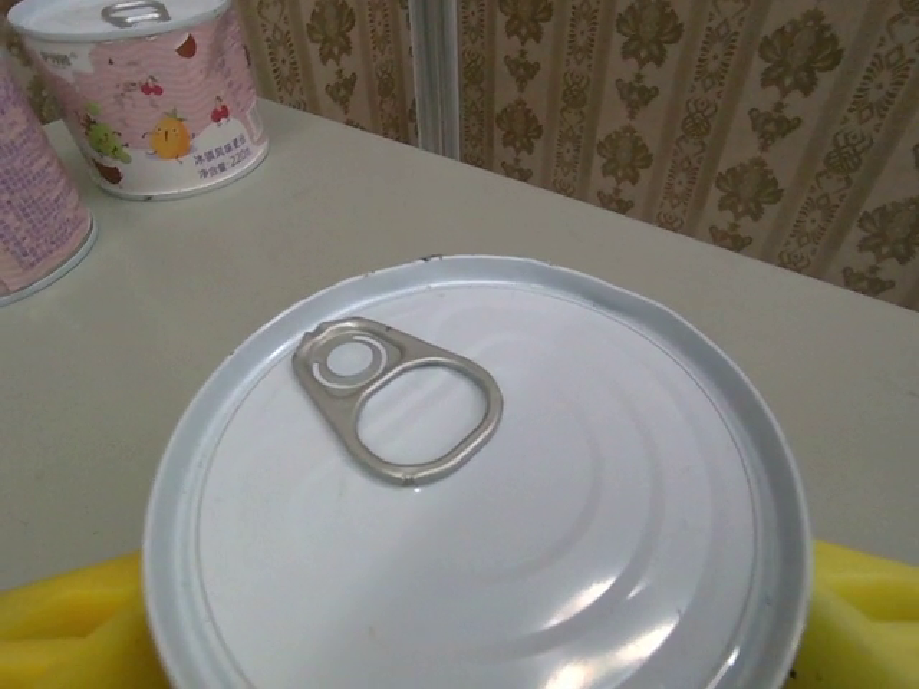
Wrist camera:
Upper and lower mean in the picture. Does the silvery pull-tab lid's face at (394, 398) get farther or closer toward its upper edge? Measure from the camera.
Farther.
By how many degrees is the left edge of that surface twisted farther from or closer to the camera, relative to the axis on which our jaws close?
Closer by 2 deg.
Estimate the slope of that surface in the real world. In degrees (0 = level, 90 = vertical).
5 deg.
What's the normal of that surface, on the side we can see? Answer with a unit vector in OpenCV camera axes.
[0.00, -0.64, -0.77]
